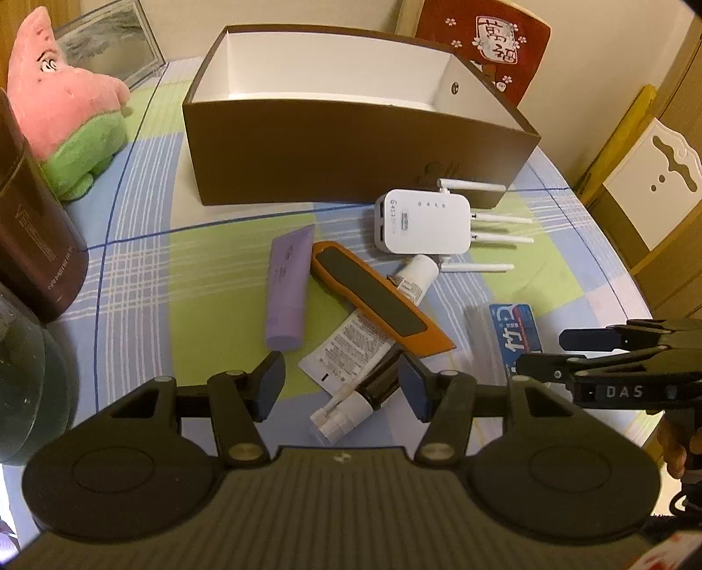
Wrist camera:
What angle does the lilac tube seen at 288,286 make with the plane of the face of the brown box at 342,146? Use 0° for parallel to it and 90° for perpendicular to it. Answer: 78 degrees
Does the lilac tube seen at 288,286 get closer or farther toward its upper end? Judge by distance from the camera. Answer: Farther
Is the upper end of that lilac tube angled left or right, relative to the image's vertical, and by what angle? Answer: Right by 7 degrees
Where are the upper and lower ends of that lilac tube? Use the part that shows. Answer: 296,222 and 281,351
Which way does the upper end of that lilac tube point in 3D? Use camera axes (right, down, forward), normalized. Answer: [-0.02, -0.80, 0.60]
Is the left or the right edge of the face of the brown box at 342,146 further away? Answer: Right
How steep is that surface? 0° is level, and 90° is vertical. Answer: 89 degrees
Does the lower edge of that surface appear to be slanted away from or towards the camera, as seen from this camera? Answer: Away
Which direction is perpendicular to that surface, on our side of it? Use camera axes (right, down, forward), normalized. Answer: [0.14, 0.88, -0.45]
